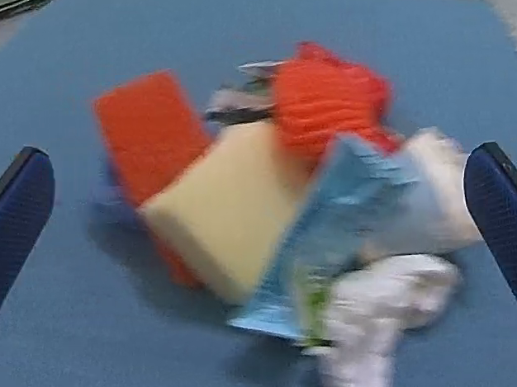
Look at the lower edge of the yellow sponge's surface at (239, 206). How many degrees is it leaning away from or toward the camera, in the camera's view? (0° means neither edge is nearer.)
17 degrees toward the camera.
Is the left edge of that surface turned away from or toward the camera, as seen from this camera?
Toward the camera.
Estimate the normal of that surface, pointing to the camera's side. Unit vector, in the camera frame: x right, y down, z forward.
x=0.50, y=-0.28, z=-0.82
